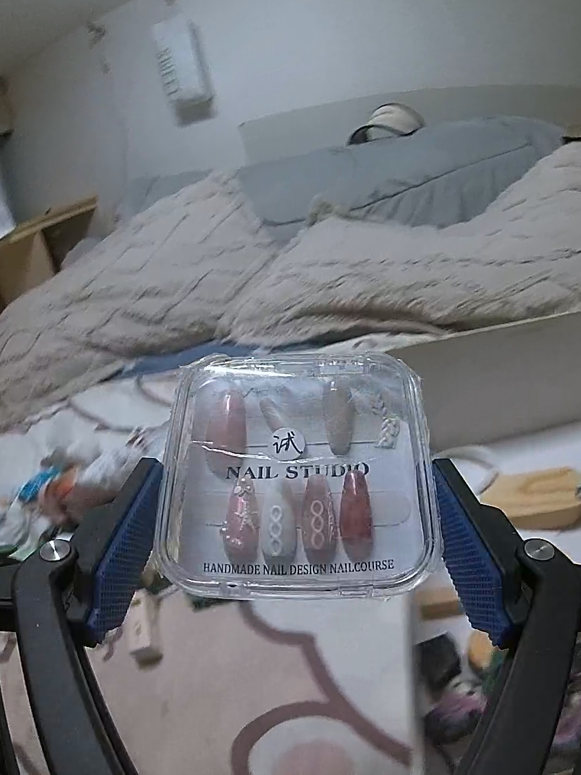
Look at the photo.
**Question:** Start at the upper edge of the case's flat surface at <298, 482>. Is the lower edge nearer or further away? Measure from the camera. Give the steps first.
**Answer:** Normal (right, down, forward): x=-0.11, y=-0.55, z=-0.83
Result: Nearer.

